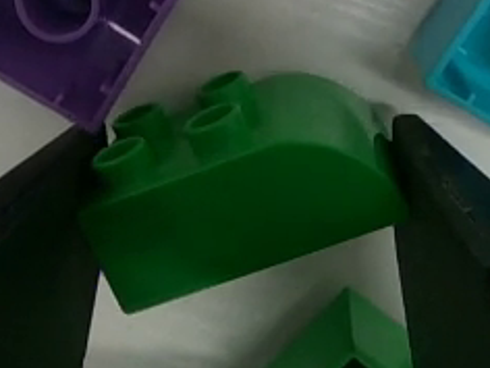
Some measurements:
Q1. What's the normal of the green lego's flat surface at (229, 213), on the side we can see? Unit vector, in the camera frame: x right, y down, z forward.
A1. [0.01, 0.53, -0.85]

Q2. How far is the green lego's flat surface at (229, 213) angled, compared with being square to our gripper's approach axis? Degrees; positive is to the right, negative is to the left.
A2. 3

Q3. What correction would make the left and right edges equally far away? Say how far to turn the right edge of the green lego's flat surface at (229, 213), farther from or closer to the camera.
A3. 0°

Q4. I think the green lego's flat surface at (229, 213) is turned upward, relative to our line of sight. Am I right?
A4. No

